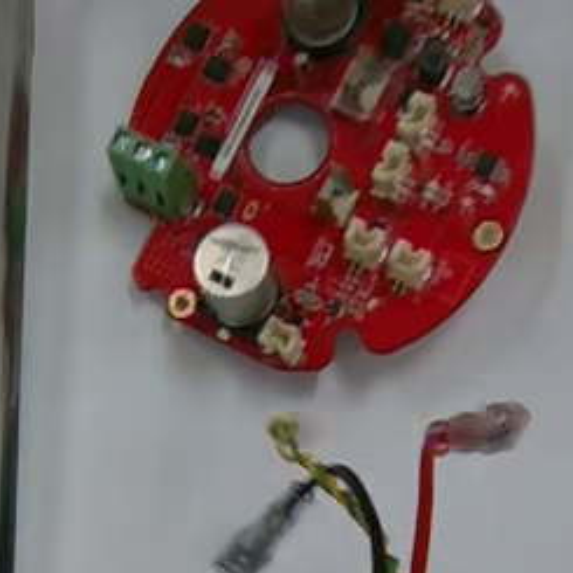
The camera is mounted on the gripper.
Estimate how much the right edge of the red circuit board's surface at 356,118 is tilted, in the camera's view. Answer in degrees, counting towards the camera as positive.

6

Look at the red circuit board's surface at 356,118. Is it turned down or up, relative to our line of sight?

up

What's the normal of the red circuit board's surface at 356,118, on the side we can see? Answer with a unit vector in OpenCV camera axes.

[-0.15, -0.40, -0.90]

